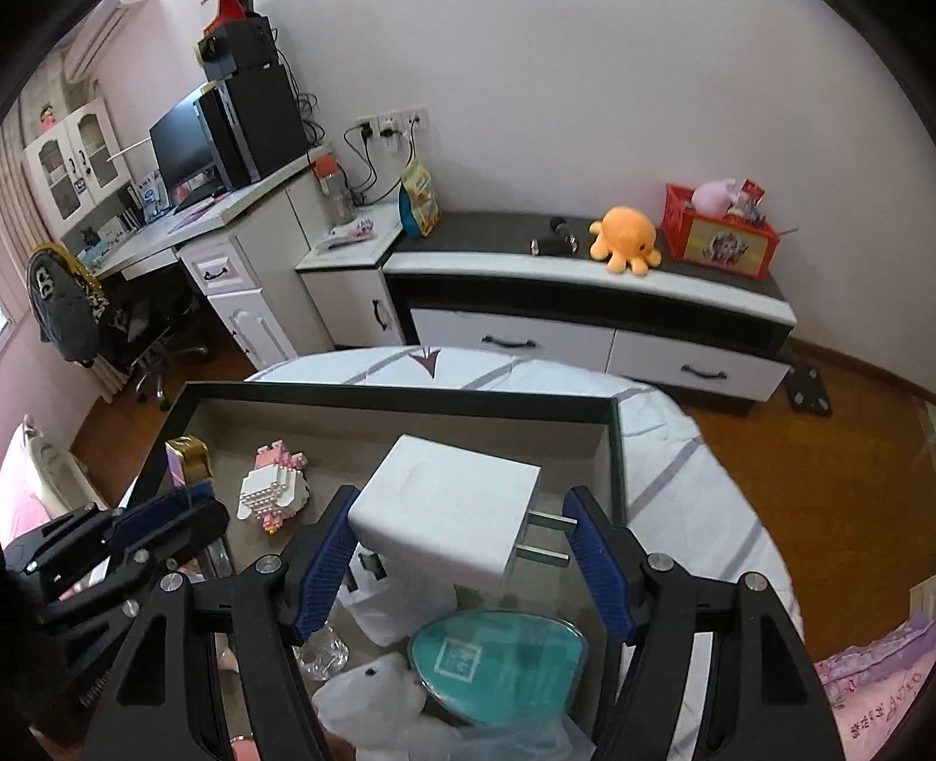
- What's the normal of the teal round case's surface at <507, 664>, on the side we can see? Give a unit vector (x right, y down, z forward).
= [-0.09, -0.67, -0.74]
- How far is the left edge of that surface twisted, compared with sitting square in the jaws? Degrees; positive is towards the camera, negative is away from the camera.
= -6
